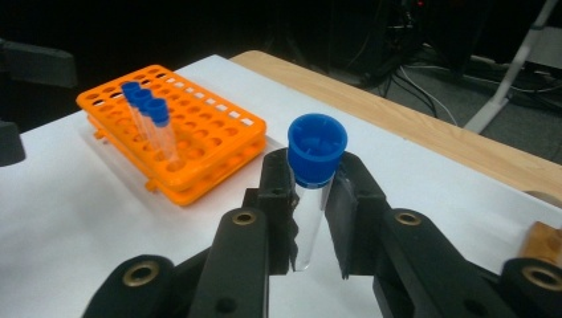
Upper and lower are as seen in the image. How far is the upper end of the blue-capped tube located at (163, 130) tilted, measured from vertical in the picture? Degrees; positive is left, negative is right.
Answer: 14
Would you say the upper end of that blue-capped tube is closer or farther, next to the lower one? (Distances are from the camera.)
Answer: closer
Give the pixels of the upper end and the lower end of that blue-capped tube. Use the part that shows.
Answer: (155, 98) and (171, 161)
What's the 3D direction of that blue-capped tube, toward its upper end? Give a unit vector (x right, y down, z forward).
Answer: x=0.13, y=-0.63, z=-0.76
